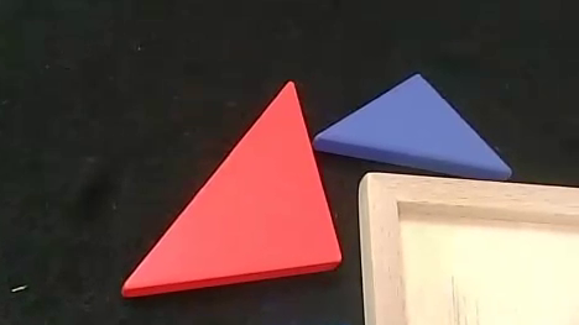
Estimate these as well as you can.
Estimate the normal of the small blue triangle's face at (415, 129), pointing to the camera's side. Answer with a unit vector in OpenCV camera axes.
(0.24, -0.52, -0.82)
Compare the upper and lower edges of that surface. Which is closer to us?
Lower.
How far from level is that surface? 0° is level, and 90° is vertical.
0 degrees.
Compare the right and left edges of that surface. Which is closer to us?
Left.
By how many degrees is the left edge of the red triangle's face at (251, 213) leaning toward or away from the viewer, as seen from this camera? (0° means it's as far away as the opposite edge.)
Toward by 11 degrees.
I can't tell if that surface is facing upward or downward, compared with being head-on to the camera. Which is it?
Up.
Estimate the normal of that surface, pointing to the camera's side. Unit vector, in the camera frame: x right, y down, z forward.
(0.23, -0.49, -0.84)
